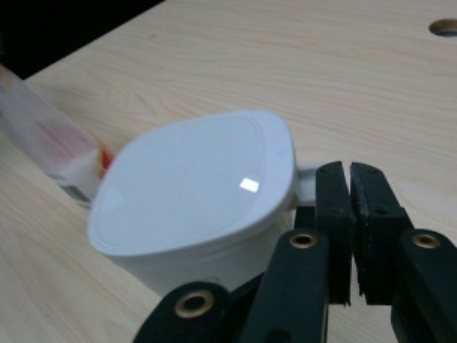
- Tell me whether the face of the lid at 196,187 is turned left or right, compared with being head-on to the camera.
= Left.
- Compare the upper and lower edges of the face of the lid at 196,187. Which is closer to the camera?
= Lower.
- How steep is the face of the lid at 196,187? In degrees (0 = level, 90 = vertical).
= 2 degrees.
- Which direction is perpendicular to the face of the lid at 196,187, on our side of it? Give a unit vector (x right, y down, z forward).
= (-0.37, -0.62, -0.69)
